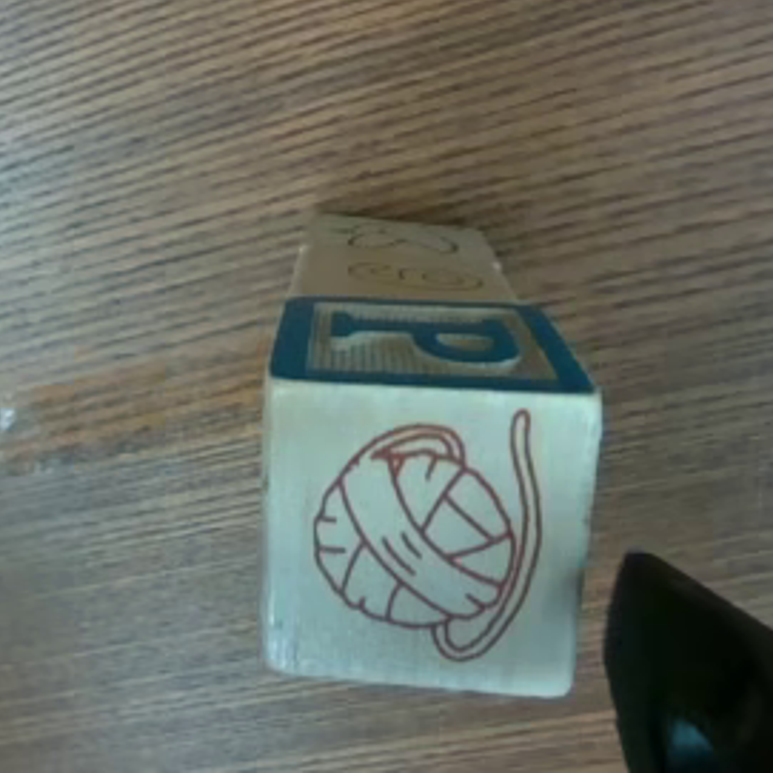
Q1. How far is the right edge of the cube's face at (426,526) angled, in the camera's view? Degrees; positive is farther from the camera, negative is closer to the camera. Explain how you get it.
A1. Normal (right, down, forward): [0.02, 0.30, -0.95]
Result: 3

